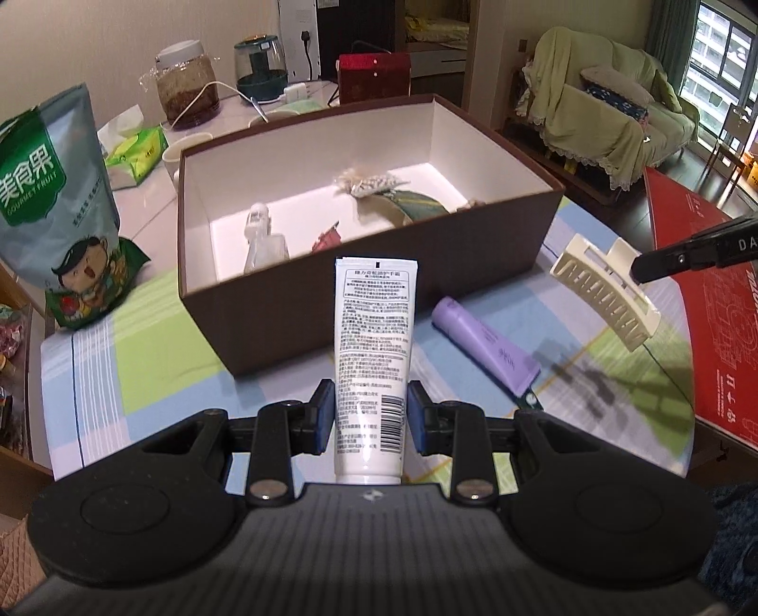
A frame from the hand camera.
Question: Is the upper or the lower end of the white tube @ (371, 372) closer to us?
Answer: the lower end

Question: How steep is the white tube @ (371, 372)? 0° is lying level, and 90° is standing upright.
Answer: 13 deg

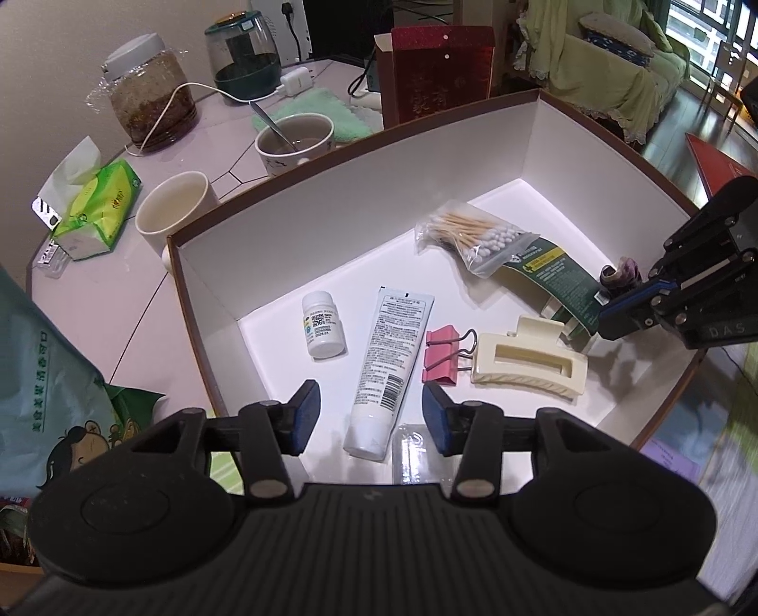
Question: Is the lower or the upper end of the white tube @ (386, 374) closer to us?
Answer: the lower end

